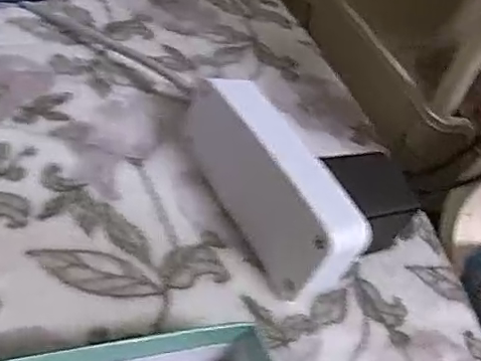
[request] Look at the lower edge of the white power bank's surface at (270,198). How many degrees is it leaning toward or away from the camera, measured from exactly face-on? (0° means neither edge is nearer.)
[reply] Away by 10 degrees
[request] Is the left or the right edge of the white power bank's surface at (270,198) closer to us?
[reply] Right
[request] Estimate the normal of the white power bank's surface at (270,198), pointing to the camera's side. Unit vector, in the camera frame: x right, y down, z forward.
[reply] x=-0.75, y=0.12, z=-0.65
